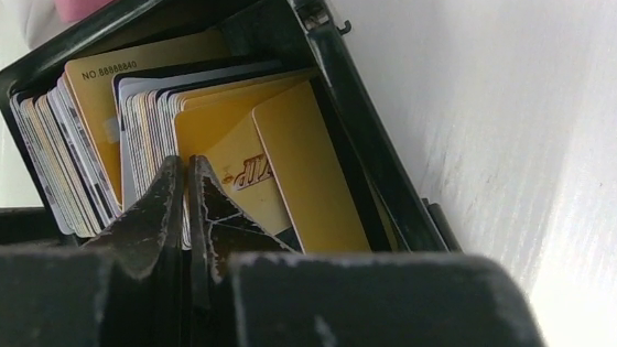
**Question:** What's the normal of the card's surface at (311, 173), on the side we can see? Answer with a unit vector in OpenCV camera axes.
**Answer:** (0.71, -0.09, -0.70)

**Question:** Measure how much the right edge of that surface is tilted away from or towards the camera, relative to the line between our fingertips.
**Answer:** away by 32 degrees

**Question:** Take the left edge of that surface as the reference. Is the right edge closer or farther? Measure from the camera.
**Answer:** farther

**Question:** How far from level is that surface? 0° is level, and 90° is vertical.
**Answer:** 55 degrees

